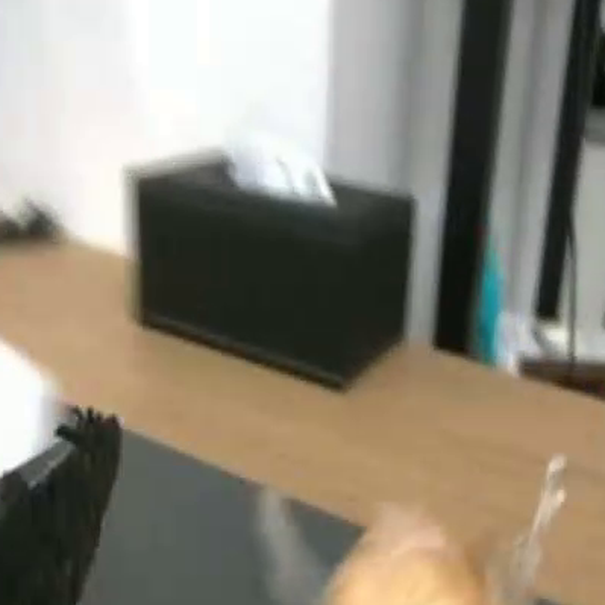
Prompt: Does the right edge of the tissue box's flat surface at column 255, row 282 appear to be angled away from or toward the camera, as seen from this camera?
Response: toward

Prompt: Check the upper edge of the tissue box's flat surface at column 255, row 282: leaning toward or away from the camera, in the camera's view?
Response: toward

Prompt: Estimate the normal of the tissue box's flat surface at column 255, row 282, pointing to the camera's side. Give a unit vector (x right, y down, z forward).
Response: (-0.48, 0.25, -0.84)

